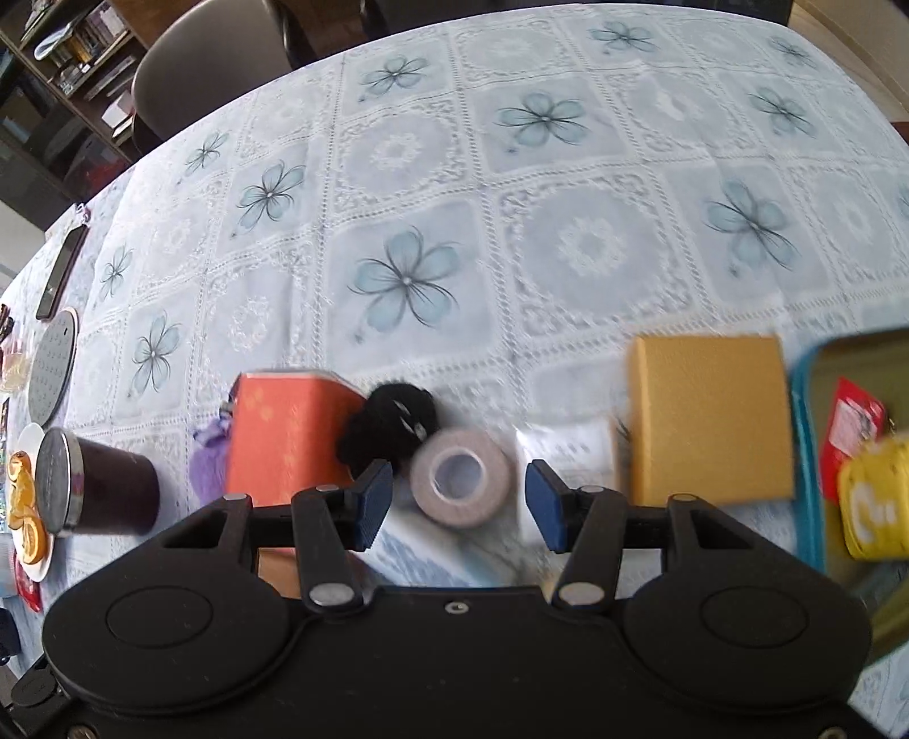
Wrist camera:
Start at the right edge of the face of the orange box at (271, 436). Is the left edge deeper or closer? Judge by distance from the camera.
deeper
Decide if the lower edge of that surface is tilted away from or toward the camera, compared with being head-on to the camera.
toward the camera
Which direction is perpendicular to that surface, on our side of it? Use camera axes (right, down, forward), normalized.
[-0.21, -0.30, -0.93]
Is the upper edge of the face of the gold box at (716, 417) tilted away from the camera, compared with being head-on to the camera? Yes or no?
yes
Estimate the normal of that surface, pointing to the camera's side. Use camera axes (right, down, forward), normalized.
[-0.23, -0.28, -0.93]
